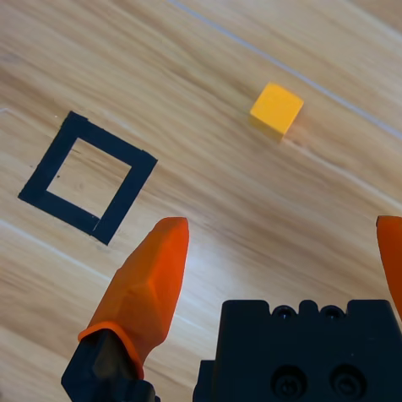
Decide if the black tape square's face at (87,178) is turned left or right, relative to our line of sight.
Left

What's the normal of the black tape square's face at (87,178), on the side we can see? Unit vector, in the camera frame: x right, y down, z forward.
[-0.12, -0.05, -0.99]

